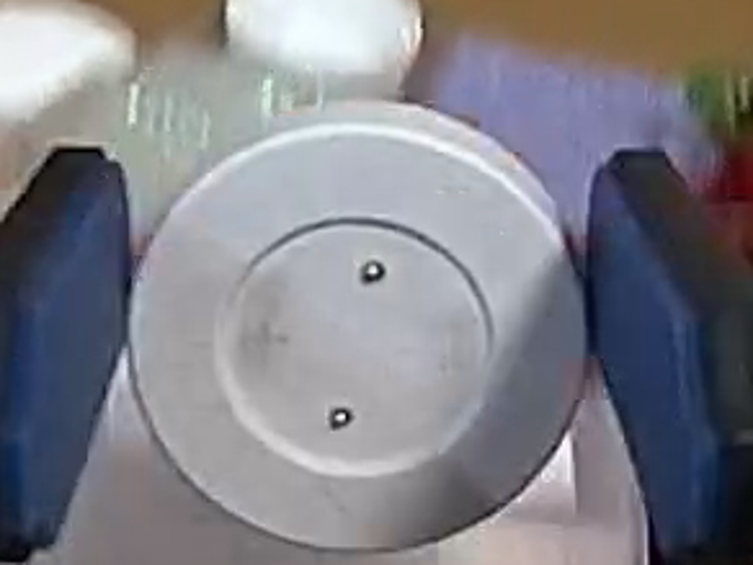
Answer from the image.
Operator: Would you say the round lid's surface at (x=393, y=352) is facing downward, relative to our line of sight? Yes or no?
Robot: Yes
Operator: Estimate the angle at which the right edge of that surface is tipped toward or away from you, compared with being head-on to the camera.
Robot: Toward by 2°
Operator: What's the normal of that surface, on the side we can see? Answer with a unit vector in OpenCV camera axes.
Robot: x=-0.05, y=0.12, z=-0.99
